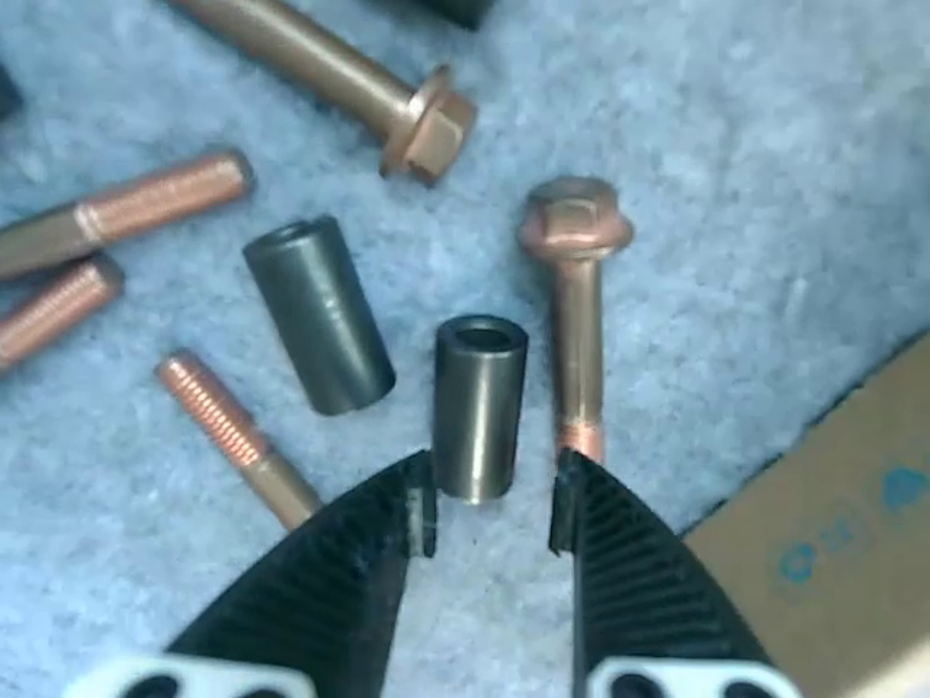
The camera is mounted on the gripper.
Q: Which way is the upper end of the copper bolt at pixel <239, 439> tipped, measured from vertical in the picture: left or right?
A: left
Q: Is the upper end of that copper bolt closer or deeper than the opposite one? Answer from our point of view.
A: closer
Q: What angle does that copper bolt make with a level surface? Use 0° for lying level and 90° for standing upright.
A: 3 degrees
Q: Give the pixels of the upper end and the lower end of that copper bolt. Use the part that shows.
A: <170, 355> and <306, 520>
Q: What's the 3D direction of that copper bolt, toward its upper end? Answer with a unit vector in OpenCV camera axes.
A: [-0.52, -0.80, -0.30]
